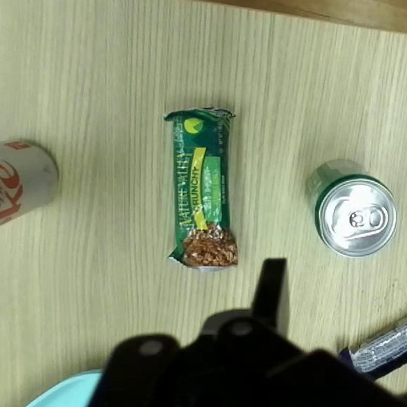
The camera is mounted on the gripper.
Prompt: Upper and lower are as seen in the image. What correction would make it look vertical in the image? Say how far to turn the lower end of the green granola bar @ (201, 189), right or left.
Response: Turn it left by 3 degrees.

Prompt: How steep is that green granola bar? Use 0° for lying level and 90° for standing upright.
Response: 2 degrees.

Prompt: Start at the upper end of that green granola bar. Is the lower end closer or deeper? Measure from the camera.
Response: Deeper.

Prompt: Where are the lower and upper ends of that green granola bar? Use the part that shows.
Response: (205, 269) and (196, 108)

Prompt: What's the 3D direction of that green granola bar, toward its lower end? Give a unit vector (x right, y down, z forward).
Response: [0.05, 0.97, 0.22]

